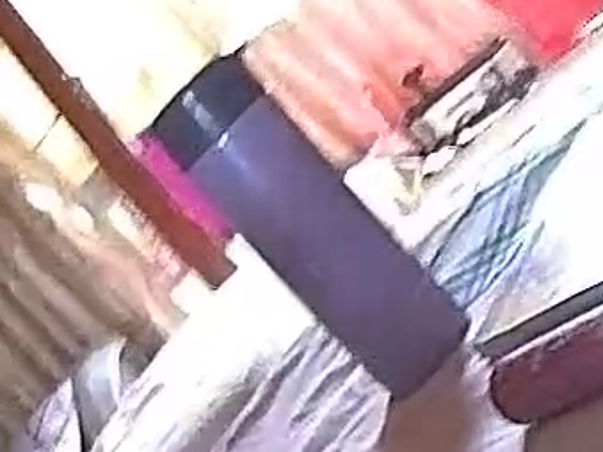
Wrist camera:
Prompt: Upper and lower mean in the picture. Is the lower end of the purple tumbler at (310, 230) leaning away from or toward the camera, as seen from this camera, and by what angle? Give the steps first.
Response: Ends: lower (440, 371); upper (187, 84)
Axis, upper to lower (right, down, forward): [0.68, 0.72, 0.12]
Result: Away by 7°.

